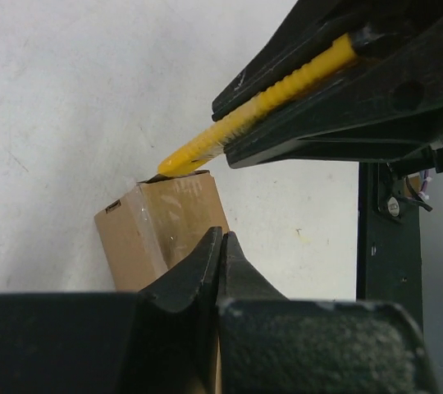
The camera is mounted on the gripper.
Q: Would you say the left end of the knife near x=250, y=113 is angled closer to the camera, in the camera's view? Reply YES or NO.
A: NO
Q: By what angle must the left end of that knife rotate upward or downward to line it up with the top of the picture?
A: Turn it up by 35°.
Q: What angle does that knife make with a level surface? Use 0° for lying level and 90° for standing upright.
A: 76°.
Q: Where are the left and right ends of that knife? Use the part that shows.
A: x=160, y=177 and x=353, y=43
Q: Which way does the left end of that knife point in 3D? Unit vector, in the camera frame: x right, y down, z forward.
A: x=-0.66, y=0.34, z=0.67
